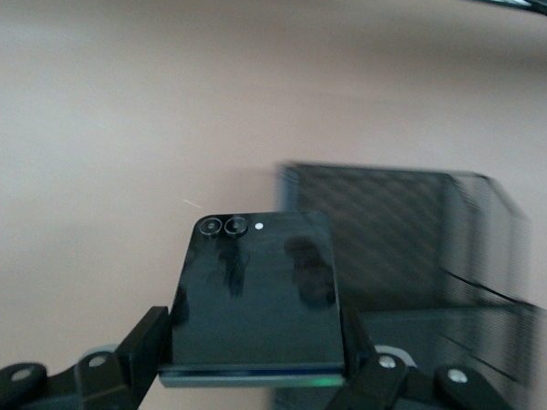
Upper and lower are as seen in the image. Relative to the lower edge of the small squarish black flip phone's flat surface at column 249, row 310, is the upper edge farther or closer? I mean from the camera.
farther

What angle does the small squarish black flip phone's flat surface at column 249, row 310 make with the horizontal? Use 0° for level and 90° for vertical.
46°

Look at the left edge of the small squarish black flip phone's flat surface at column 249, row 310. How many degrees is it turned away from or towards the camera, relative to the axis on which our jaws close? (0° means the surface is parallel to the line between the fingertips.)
away from the camera by 2°

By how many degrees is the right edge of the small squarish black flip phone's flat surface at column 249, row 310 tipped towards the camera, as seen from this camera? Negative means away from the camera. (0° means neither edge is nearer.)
7

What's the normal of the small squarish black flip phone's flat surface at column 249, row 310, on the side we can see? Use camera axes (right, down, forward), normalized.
(-0.06, -0.65, -0.76)

